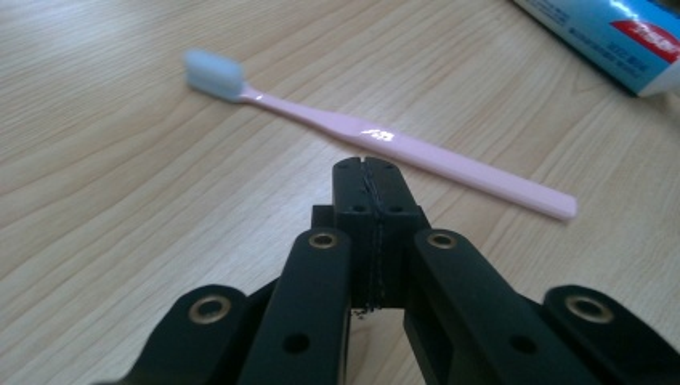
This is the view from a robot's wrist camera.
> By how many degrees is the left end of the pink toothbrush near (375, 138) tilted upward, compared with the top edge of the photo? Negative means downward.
20
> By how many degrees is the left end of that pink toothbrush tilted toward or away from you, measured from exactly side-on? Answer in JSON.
{"direction": "toward", "degrees": 4}
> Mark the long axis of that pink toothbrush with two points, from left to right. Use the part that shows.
(182, 69) and (577, 212)
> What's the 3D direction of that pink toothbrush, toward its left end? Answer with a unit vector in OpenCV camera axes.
(-0.94, -0.34, 0.00)
